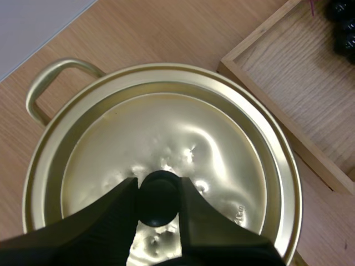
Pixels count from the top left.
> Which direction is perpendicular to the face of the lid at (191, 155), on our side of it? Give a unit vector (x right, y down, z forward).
[-0.10, -0.08, -0.99]
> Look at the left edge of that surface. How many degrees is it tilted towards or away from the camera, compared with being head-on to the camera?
2° away from the camera
